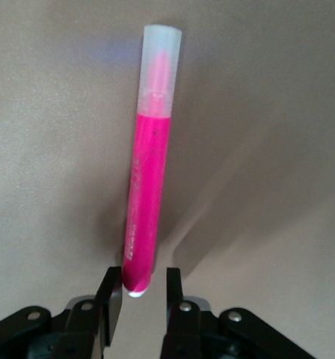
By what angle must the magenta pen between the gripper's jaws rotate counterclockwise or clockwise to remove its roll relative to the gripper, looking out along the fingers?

Turn it CCW by 8 degrees

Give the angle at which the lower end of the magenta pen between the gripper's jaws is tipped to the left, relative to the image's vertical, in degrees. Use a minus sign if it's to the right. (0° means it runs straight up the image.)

6

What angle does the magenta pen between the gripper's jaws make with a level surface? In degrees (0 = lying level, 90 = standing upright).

2 degrees

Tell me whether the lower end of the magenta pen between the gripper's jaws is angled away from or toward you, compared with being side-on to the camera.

Away

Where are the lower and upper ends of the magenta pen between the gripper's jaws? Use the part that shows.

x=134, y=296 and x=163, y=25

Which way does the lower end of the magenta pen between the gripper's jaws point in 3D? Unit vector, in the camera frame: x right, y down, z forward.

[-0.12, 0.95, 0.29]

